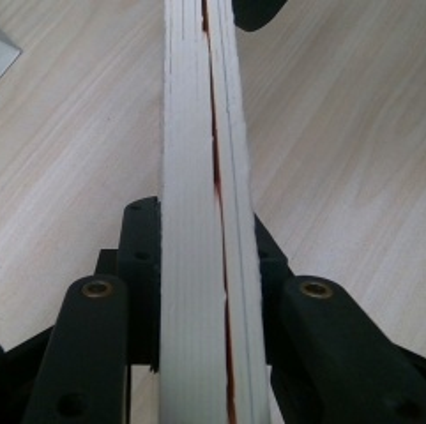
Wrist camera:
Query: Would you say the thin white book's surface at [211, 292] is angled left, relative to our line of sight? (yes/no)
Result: No
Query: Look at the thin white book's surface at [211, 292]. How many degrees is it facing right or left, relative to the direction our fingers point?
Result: Right by 4°
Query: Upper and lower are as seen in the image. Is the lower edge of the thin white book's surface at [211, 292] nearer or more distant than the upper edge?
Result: Nearer
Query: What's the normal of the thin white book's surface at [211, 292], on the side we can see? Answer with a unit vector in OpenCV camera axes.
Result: x=0.19, y=-0.45, z=-0.87
